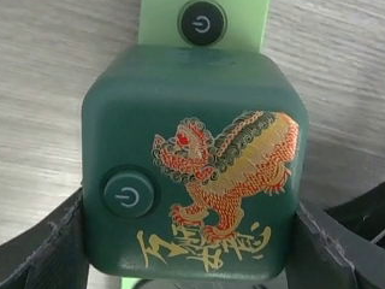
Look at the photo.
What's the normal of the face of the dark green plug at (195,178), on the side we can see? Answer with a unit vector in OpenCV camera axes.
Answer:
x=-0.01, y=0.25, z=-0.97
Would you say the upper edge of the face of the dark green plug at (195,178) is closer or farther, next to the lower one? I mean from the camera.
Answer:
Closer.
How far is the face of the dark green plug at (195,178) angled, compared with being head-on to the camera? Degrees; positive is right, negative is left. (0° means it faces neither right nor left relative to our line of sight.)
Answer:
0
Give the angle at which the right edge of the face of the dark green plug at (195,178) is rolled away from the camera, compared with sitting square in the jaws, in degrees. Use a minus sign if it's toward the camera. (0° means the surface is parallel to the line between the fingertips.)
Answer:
0
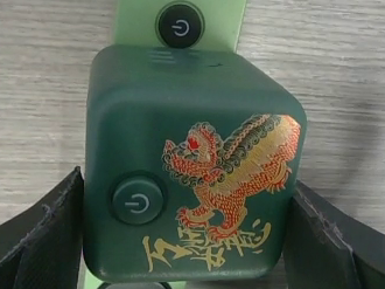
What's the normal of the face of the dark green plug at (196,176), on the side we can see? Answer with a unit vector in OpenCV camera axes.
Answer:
x=0.10, y=0.32, z=-0.94
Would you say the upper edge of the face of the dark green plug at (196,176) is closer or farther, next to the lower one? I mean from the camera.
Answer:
Closer.
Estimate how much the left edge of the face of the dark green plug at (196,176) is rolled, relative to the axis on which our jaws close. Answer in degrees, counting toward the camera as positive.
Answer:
6
